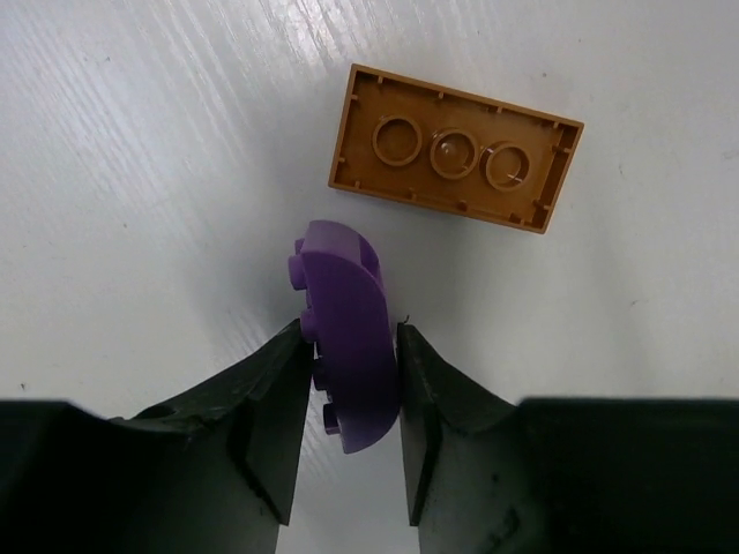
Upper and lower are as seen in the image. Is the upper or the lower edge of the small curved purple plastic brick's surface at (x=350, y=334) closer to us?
The upper edge.
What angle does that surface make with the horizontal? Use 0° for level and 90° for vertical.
2 degrees.
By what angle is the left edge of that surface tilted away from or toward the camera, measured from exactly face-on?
Toward the camera by 4 degrees.
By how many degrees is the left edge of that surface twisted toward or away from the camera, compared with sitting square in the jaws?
Toward the camera by 6 degrees.
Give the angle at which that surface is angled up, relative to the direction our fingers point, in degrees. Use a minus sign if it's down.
30
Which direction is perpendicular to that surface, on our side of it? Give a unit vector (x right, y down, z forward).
x=0.09, y=0.34, z=-0.94
